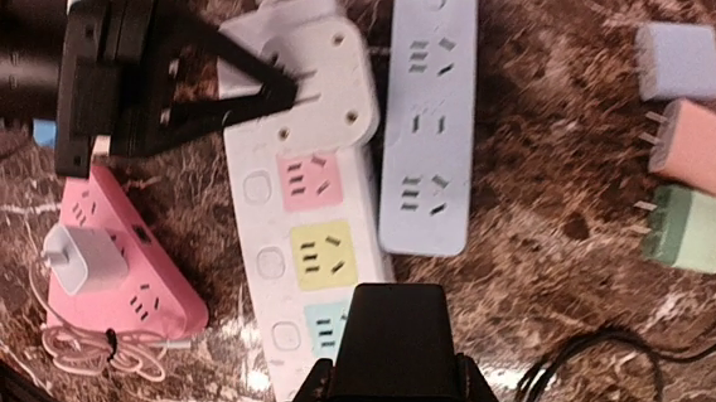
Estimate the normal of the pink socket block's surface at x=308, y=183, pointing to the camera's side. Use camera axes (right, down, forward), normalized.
[-0.25, 0.06, -0.97]
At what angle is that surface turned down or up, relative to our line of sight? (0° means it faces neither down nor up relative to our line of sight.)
1 degree down
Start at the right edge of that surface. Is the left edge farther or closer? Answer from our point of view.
Farther
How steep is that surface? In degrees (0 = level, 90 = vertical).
2 degrees
